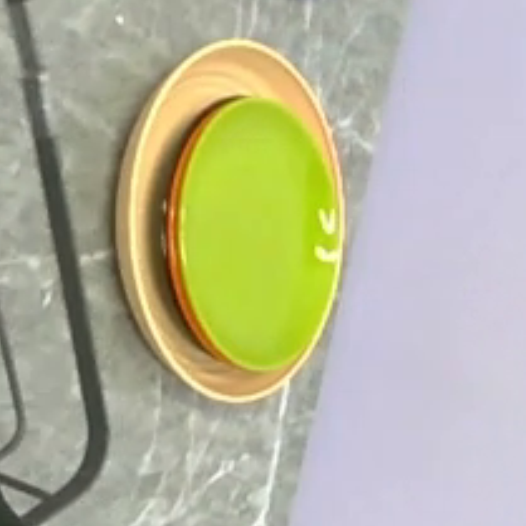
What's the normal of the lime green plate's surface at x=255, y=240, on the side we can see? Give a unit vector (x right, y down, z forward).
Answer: x=0.81, y=-0.01, z=-0.59
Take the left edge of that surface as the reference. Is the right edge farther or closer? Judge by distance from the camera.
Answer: Farther.
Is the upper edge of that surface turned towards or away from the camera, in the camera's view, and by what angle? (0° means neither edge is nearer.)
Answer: 2° away from the camera.
